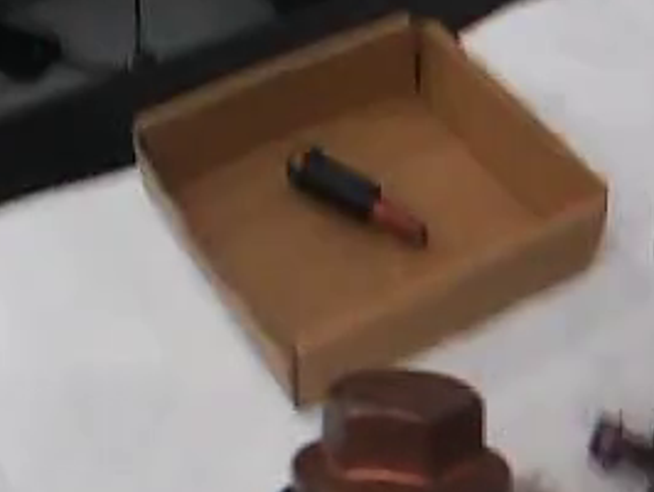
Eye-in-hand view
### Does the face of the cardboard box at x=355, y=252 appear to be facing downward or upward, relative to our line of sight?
up

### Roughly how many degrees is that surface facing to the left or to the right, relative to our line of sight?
left by 2°

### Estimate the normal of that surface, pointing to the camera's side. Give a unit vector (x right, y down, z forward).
[-0.04, -0.70, -0.72]

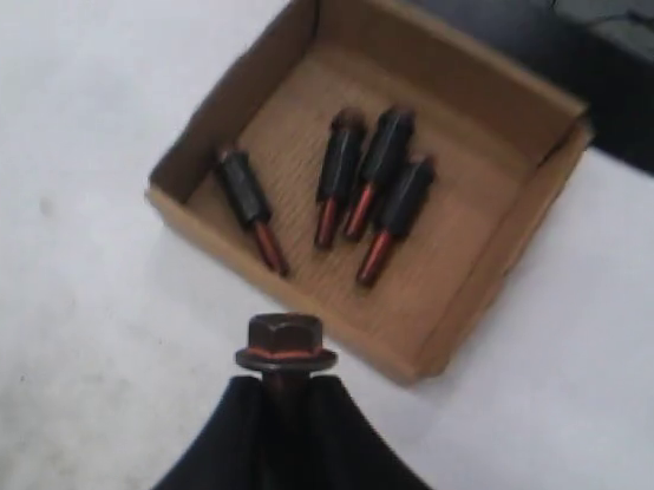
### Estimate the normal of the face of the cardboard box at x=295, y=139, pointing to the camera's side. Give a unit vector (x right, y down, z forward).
[0.06, -0.34, -0.94]

